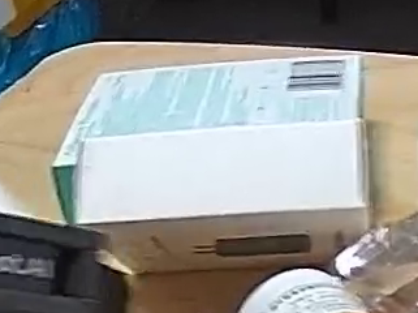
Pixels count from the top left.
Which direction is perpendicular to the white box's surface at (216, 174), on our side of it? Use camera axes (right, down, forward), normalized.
(-0.18, -0.43, -0.88)
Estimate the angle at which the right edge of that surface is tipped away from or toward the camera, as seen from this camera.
toward by 11°
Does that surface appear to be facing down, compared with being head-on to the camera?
nope
